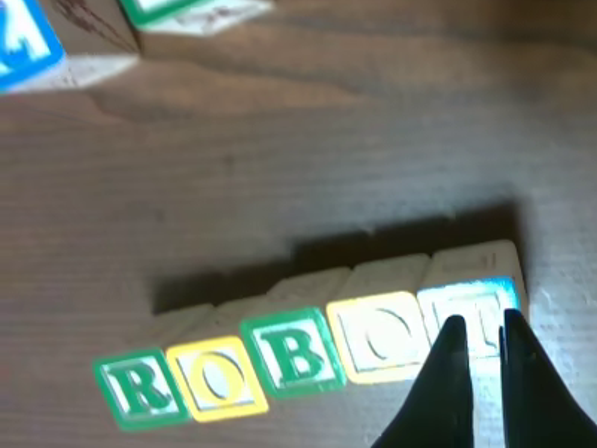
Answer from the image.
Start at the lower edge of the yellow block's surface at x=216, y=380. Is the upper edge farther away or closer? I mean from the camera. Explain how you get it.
Normal (right, down, forward): (-0.42, 0.30, -0.85)
Result: closer
